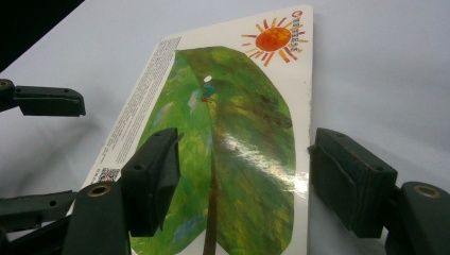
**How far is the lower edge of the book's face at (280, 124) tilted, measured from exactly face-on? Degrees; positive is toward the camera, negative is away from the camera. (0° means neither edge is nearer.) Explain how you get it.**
Normal (right, down, forward): (-0.35, -0.51, -0.79)
Result: 32

